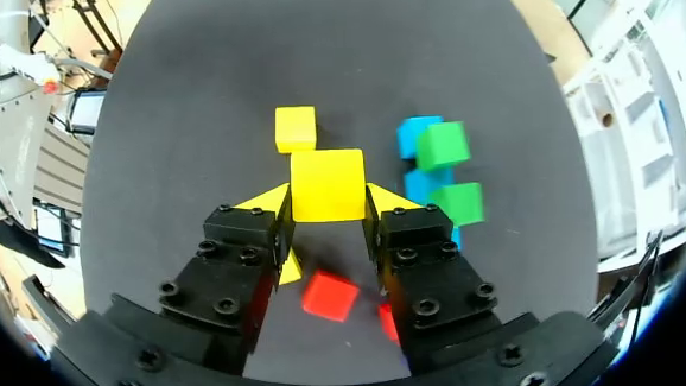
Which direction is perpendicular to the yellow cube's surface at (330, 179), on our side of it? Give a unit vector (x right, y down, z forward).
x=0.08, y=-0.25, z=-0.97
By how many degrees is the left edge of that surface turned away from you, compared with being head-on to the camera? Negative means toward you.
-2
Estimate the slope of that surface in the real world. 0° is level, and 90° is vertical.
7°
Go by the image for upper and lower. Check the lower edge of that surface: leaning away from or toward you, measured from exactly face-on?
toward me
